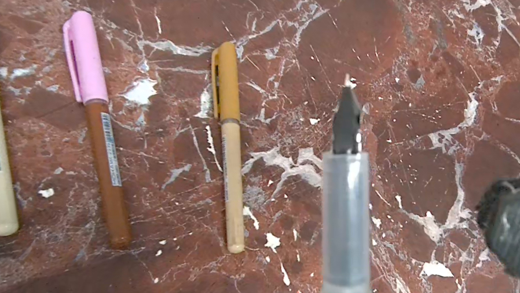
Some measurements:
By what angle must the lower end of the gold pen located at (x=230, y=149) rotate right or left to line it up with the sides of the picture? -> Turn it 5 degrees left
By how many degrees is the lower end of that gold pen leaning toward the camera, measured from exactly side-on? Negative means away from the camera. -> 24
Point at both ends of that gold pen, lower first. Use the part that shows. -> (x=238, y=253) and (x=222, y=42)
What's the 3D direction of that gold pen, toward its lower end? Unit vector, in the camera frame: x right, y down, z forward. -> (0.09, 0.92, -0.39)
